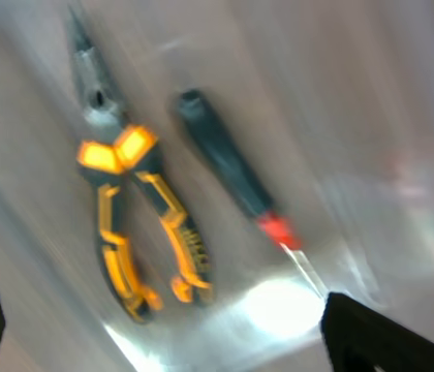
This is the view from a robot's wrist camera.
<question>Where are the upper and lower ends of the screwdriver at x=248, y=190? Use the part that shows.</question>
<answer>x=179, y=95 and x=325, y=296</answer>
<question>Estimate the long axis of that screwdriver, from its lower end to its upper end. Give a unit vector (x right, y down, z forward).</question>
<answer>[-0.55, -0.72, -0.42]</answer>
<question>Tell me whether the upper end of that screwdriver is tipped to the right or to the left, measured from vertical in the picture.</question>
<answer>to the left</answer>
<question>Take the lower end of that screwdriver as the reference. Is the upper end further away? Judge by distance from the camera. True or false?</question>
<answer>false</answer>
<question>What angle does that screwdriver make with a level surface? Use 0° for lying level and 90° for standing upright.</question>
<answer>7°</answer>
